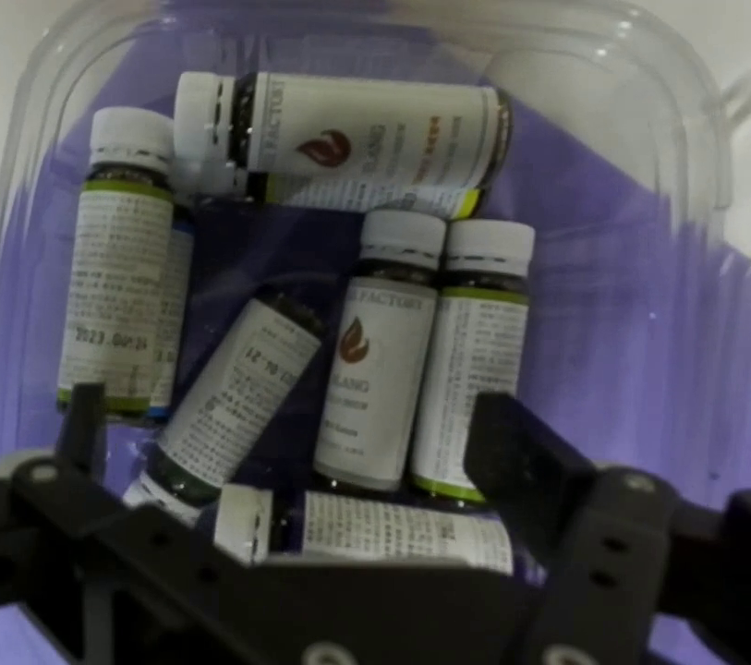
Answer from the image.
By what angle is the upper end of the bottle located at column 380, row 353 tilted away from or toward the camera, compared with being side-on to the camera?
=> 1° away.
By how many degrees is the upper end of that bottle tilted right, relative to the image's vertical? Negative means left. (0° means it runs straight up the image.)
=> 10
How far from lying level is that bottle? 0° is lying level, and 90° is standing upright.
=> 1°.
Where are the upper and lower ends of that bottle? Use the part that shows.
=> column 406, row 211 and column 354, row 494
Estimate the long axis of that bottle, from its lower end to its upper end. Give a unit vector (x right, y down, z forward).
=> (0.17, -0.98, 0.05)
